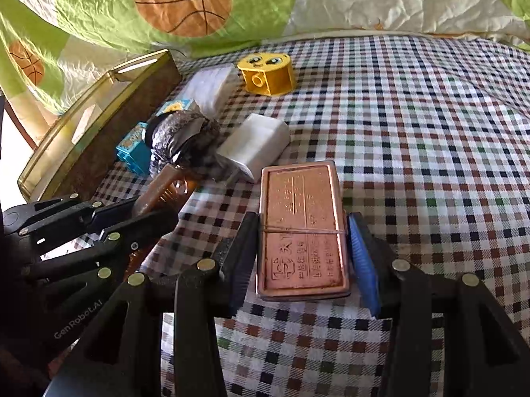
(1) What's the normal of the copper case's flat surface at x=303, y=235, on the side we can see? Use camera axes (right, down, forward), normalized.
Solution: x=-0.25, y=-0.49, z=-0.84
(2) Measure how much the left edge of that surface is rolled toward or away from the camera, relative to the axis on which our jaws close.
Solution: 7° away.
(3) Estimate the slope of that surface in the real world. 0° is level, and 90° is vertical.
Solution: 3°.
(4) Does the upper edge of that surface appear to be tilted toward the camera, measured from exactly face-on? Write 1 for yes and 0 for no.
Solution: 0
